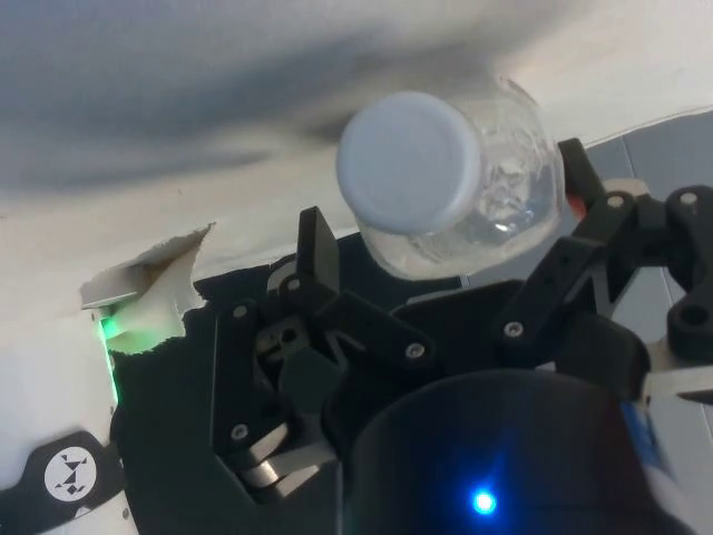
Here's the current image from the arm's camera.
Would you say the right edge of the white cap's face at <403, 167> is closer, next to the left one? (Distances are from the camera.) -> Yes
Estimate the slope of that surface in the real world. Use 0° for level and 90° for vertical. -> 88 degrees
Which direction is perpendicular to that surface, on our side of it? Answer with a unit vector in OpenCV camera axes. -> (-0.27, 0.11, -0.96)
